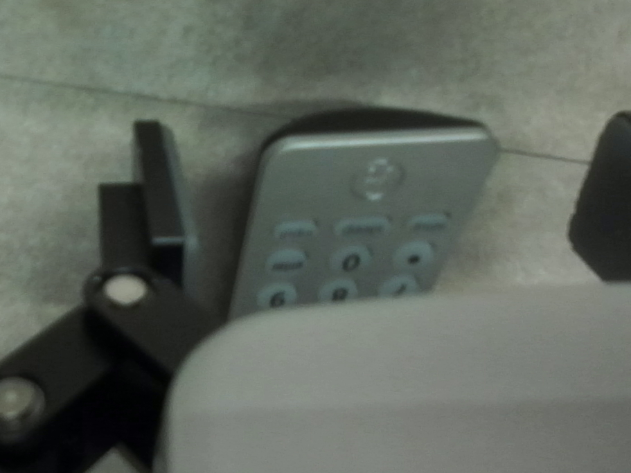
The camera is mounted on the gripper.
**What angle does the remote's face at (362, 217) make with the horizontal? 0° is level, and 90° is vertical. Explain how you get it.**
Normal (right, down, forward): x=0.28, y=0.71, z=-0.65
Up: x=0.28, y=0.71, z=-0.65
Result: 0°

